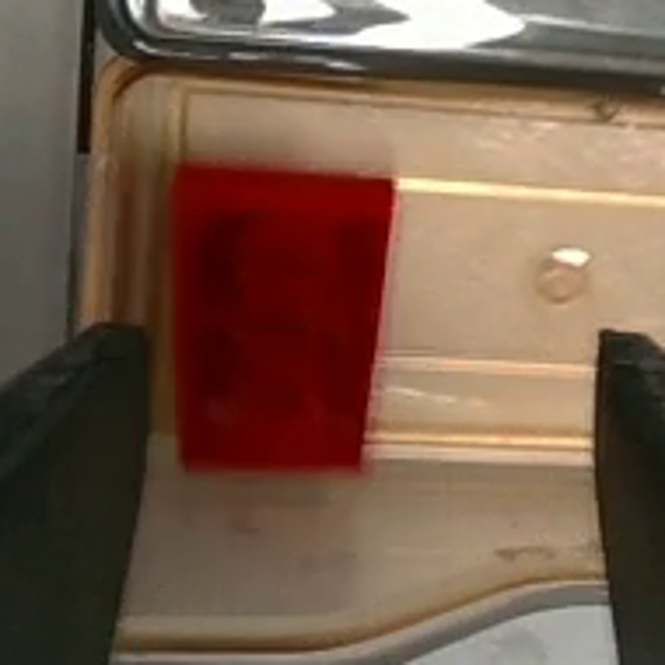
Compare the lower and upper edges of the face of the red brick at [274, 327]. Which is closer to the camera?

Upper

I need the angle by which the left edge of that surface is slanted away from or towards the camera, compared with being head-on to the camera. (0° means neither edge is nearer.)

Towards by 4°

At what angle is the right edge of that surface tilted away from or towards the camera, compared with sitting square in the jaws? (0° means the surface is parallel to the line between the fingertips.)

Away by 10°

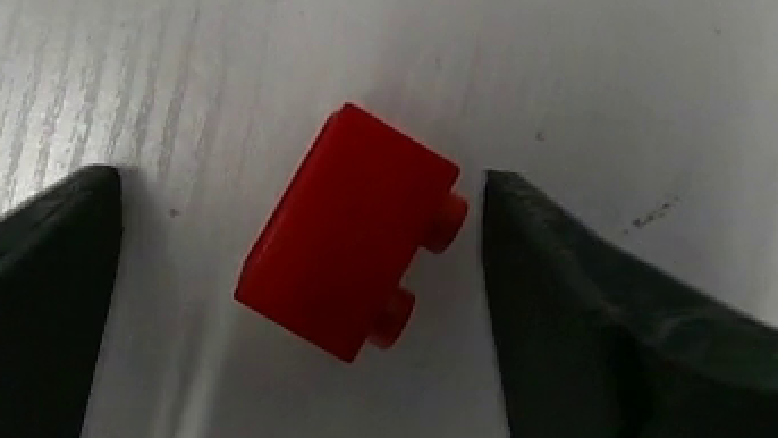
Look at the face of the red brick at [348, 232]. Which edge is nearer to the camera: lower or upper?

Upper

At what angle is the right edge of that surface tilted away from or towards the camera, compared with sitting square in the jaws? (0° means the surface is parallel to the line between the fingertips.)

Away by 5°

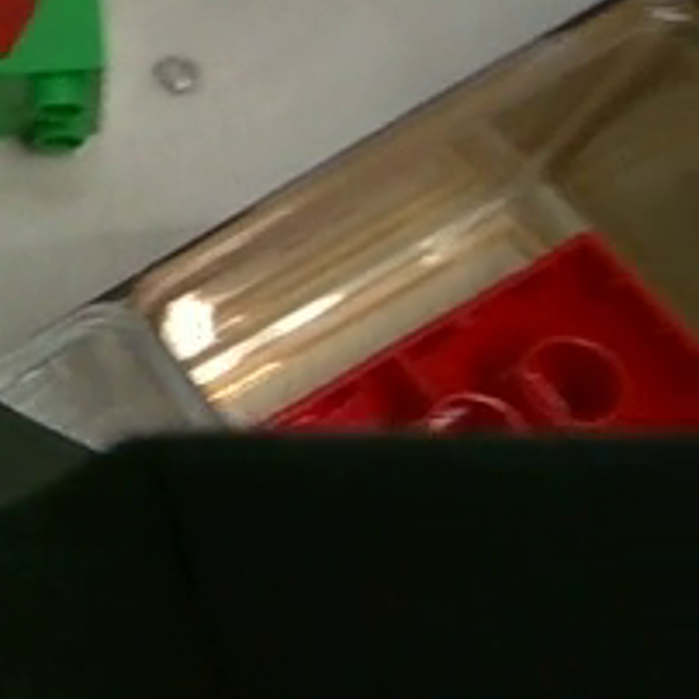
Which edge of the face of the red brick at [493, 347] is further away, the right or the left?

Right

